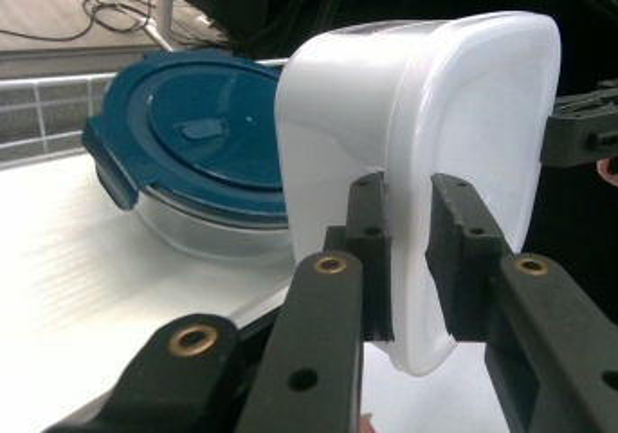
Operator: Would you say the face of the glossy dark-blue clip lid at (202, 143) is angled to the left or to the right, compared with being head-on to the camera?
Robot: To the right.
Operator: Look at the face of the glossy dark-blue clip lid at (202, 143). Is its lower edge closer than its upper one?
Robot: Yes.
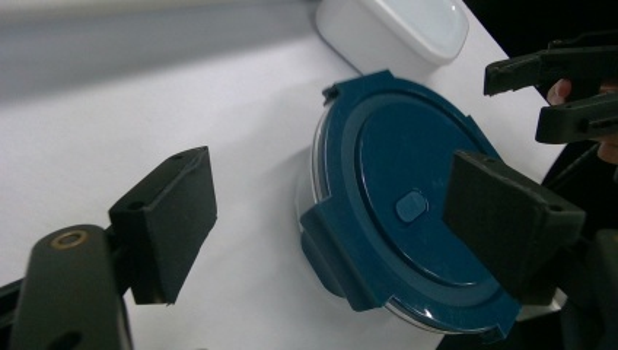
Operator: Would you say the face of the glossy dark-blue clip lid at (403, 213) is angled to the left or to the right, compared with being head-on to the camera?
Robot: To the right.
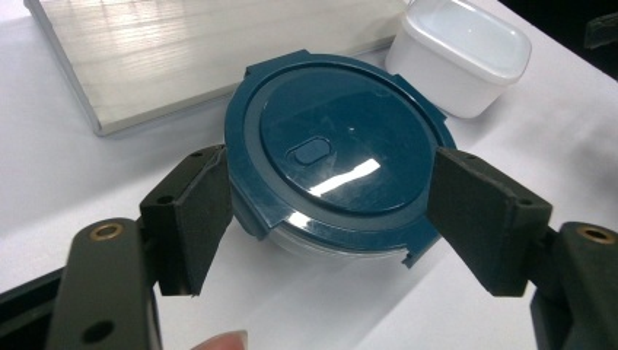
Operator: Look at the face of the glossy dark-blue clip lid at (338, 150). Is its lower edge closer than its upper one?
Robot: Yes.
